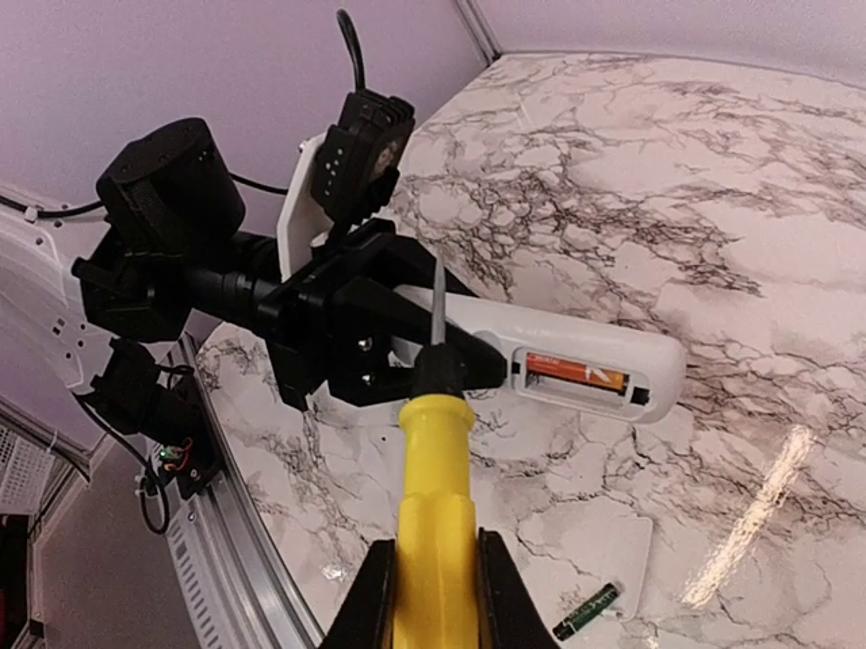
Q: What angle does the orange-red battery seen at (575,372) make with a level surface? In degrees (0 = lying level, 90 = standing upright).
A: 17°
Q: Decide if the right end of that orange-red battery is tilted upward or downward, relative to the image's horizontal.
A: down
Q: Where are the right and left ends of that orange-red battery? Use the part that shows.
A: (625,384) and (525,361)
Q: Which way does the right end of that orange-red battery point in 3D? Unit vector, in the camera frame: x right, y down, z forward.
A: x=0.91, y=0.20, z=-0.37
